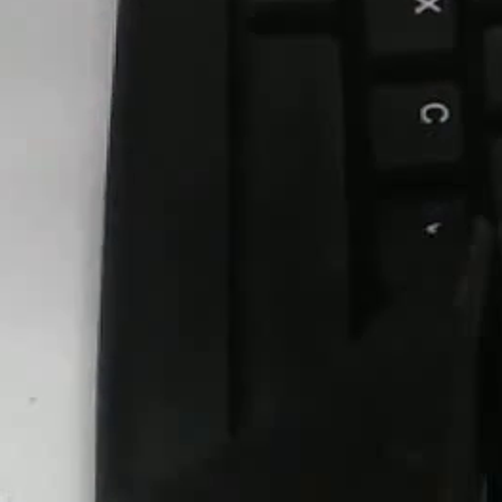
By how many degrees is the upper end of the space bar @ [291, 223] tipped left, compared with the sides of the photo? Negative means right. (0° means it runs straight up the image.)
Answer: 0
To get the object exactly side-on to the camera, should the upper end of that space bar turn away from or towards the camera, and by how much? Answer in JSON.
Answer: {"turn": "towards", "degrees": 5}
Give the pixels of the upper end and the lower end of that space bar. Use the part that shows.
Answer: [290, 36] and [291, 425]
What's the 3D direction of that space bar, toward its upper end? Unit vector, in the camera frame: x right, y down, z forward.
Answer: x=-0.02, y=-1.00, z=0.07
